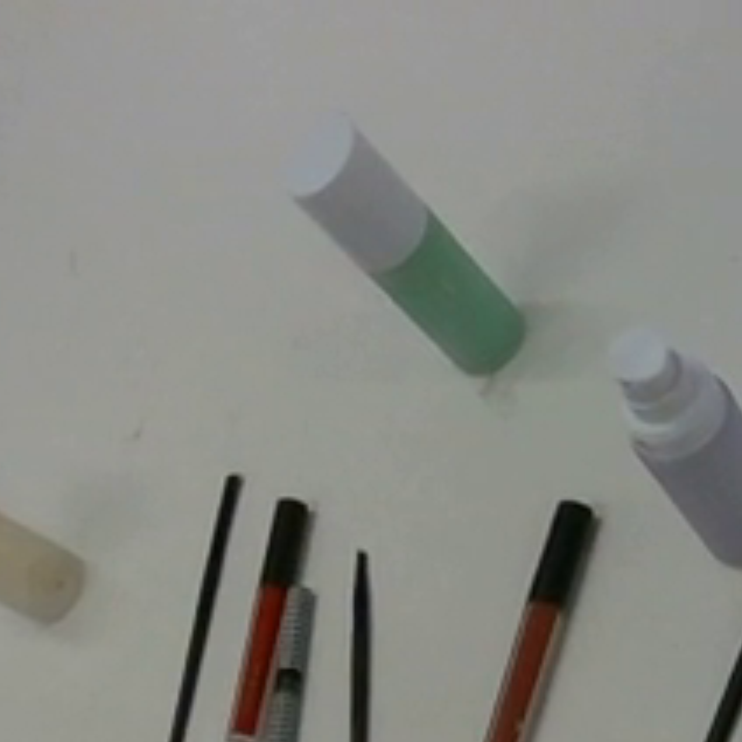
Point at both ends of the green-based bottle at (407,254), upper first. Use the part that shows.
(304,142) and (506,361)

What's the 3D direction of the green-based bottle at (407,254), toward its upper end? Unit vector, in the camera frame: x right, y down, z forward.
(-0.55, -0.49, -0.68)

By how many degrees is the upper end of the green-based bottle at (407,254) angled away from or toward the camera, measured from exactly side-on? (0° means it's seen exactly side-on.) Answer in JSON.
{"direction": "toward", "degrees": 41}

